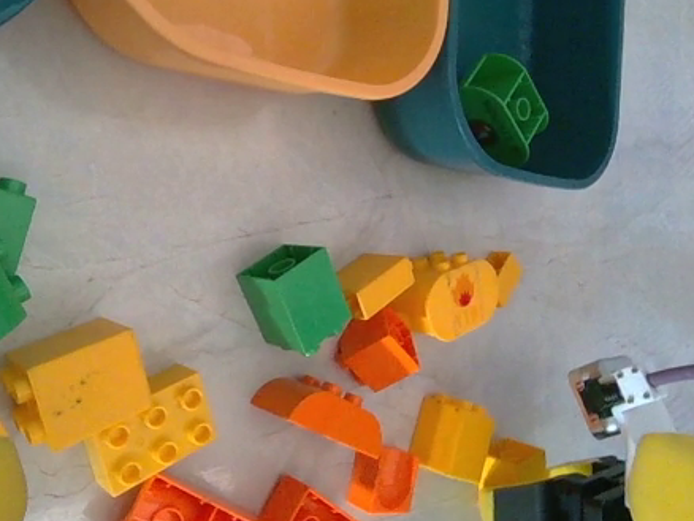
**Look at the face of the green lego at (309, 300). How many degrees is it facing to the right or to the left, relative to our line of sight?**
38 degrees to the right

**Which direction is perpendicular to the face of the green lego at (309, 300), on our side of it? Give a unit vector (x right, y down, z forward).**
(0.65, 0.05, -0.76)

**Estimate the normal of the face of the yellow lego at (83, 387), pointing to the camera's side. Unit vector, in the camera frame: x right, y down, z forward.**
(0.66, 0.06, -0.75)

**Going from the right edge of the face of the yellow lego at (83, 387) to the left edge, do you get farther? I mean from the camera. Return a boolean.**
false

